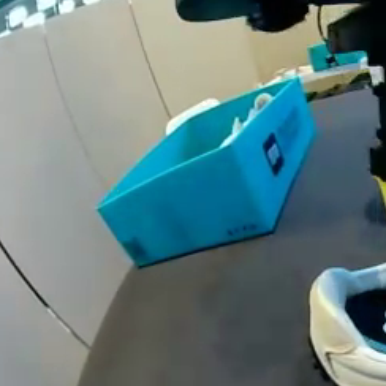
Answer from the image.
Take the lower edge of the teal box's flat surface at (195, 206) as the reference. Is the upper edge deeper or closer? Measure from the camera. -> Closer.
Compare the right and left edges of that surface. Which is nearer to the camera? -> The right edge.
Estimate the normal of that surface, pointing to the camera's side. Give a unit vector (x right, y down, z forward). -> [-0.41, 0.55, -0.73]
